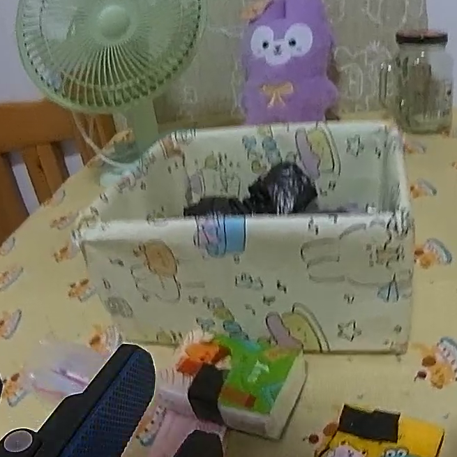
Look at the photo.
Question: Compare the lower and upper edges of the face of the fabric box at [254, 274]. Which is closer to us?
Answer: upper

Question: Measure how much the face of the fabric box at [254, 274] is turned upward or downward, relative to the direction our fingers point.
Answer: 18° down

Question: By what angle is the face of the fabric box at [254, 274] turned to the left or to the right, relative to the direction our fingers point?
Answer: 3° left

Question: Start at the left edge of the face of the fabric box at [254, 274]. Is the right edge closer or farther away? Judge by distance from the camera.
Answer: closer

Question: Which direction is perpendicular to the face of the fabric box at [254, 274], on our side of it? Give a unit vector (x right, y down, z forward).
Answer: [-0.24, 0.54, -0.80]

